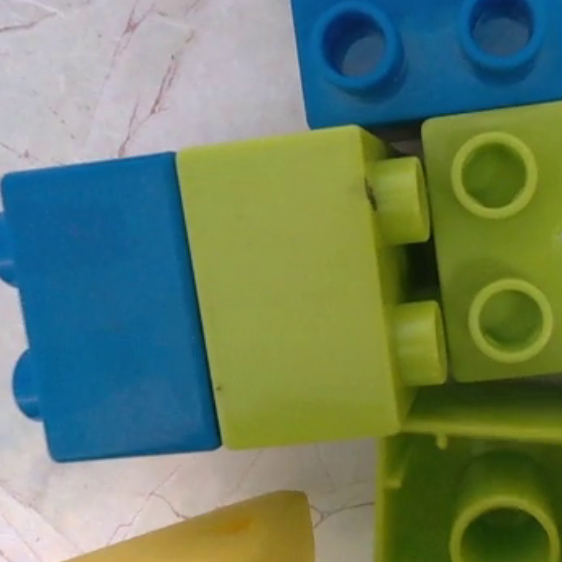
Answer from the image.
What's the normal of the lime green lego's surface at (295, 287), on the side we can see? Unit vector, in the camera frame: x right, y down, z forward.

x=-0.31, y=0.11, z=-0.94

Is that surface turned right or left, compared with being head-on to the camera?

left

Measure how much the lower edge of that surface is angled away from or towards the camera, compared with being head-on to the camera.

away from the camera by 7°

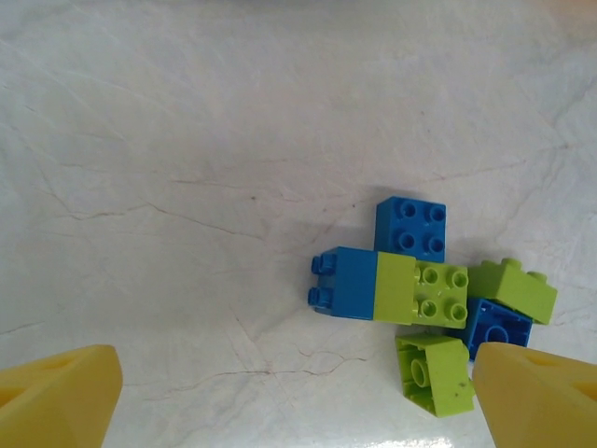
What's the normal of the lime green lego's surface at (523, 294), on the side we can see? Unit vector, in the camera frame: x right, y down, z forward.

x=0.23, y=-0.13, z=-0.96

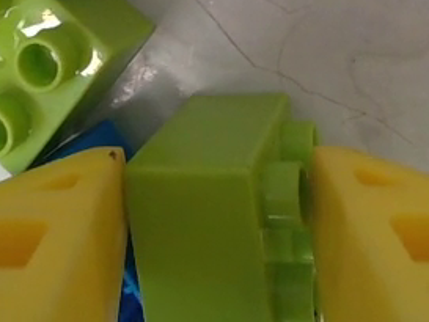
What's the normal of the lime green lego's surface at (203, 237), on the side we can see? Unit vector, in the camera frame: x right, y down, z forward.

x=-0.25, y=0.48, z=-0.84

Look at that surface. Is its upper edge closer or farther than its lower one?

closer

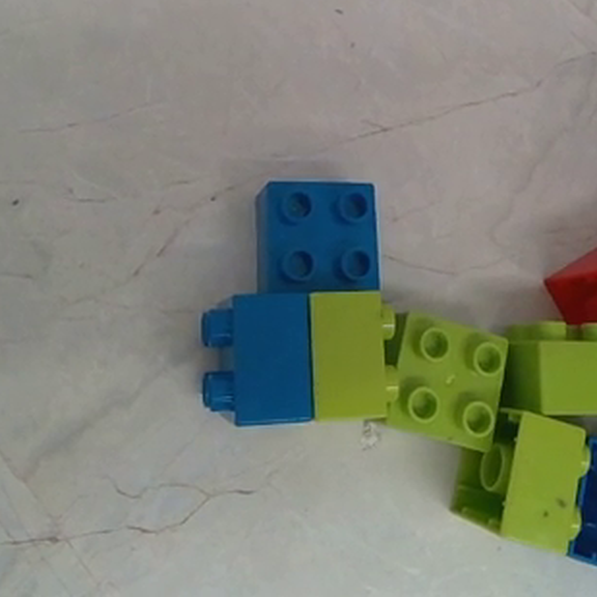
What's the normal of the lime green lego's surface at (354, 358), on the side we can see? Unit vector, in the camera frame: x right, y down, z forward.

x=0.22, y=-0.07, z=-0.97

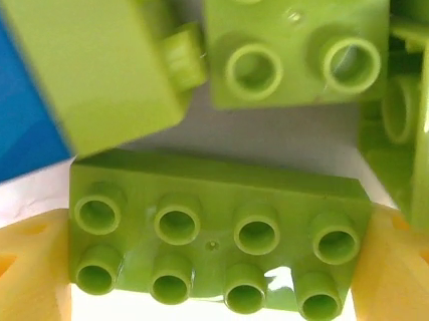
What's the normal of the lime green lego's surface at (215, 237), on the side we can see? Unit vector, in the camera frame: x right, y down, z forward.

x=-0.02, y=0.41, z=-0.91

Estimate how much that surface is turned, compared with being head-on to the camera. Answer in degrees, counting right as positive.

-1

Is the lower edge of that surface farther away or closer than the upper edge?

farther away

